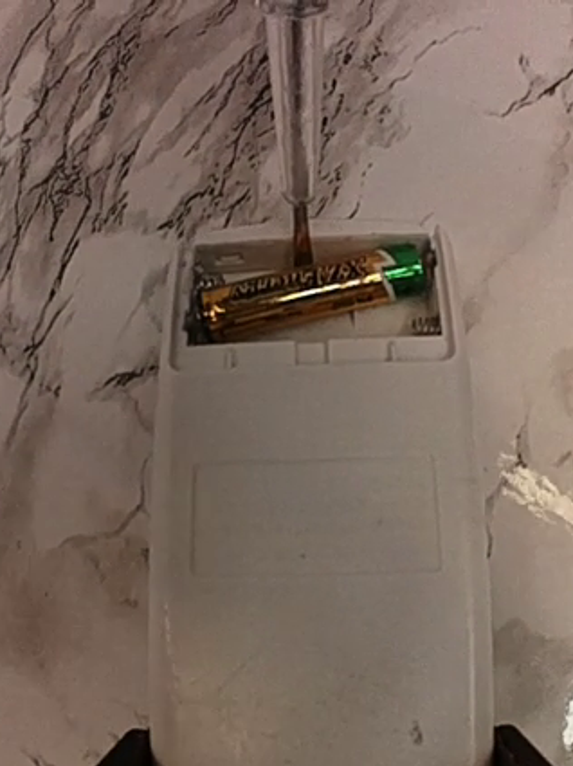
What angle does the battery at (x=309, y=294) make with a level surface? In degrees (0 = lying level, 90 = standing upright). 15°
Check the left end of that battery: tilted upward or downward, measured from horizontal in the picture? Down
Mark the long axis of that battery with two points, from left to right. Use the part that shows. (x=188, y=326) and (x=430, y=266)
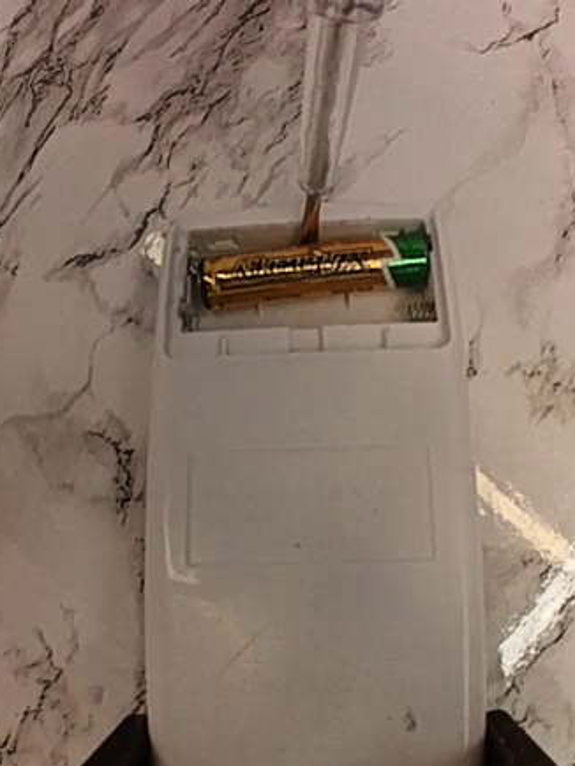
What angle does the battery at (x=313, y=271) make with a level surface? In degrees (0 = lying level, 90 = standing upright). 6°
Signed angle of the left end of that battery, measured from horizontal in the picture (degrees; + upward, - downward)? -8
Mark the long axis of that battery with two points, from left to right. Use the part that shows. (x=194, y=289) and (x=432, y=257)
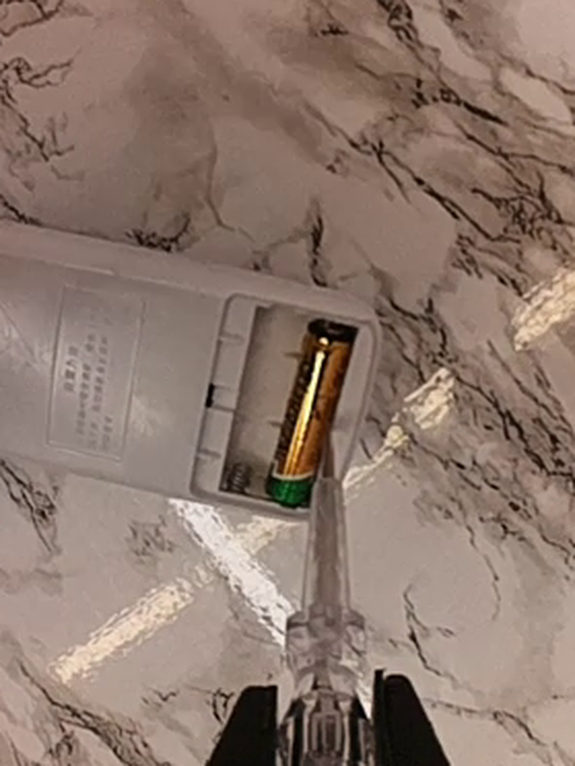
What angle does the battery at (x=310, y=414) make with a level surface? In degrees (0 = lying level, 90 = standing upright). 11°
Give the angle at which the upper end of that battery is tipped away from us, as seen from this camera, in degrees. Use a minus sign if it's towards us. -21
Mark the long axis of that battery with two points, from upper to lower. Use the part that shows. (x=336, y=322) and (x=284, y=505)
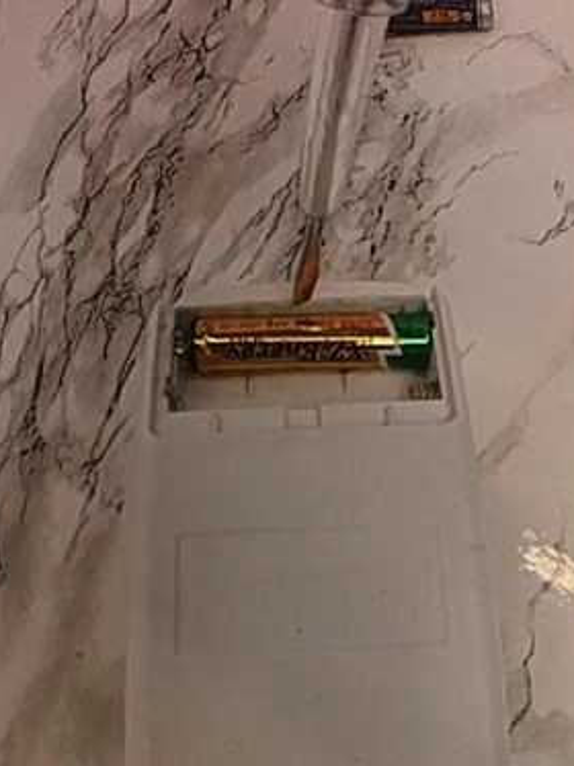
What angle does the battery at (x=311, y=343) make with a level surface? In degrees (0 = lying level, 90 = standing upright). 11°
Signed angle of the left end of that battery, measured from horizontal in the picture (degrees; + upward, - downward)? -1
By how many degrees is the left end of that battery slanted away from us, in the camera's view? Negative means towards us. 3
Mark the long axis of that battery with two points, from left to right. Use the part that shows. (x=191, y=346) and (x=431, y=343)
